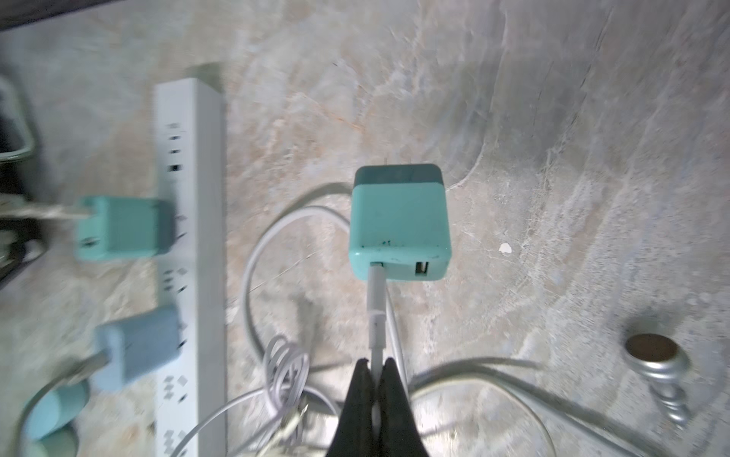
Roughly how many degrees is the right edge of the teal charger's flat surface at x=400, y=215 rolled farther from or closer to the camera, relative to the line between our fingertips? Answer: 4° closer to the camera.
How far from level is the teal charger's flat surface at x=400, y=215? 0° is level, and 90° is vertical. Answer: 25°.
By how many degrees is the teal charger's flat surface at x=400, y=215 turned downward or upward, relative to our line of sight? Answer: 27° upward.
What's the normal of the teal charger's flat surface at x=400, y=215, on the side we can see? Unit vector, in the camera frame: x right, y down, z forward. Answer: (-0.09, -0.42, -0.90)
